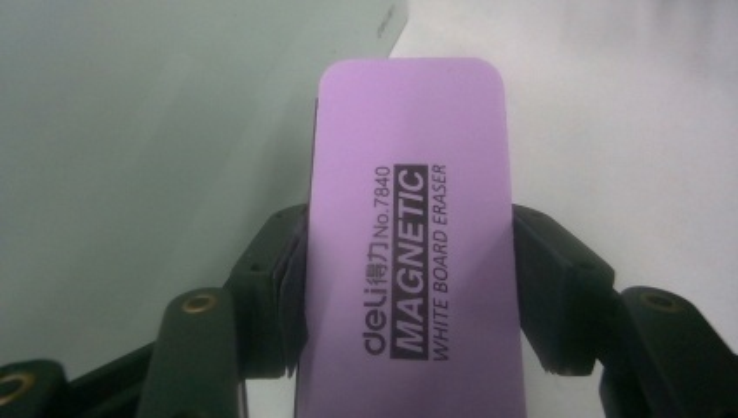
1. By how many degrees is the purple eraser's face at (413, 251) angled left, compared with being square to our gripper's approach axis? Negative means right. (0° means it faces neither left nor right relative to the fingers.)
2
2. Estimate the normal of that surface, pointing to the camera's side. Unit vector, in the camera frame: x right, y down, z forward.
[-0.03, -0.19, -0.98]
